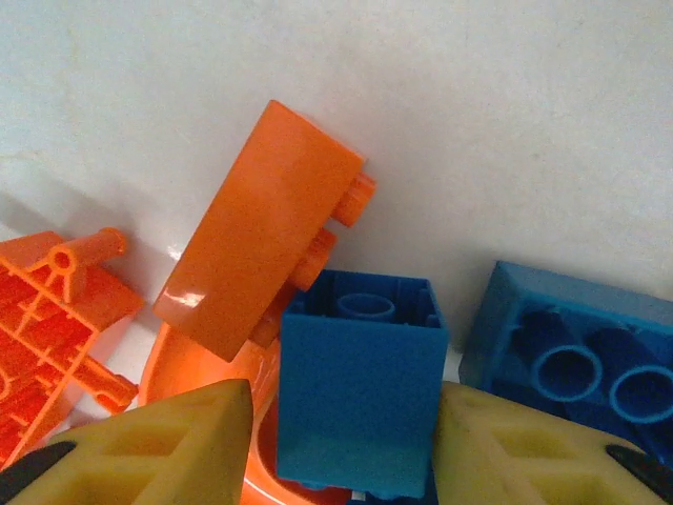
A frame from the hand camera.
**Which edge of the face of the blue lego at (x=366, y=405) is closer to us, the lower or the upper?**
upper

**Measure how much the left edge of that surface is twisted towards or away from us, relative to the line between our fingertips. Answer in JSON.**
{"direction": "away", "degrees": 3}

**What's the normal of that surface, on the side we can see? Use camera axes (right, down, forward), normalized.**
(-0.05, 0.19, -0.98)

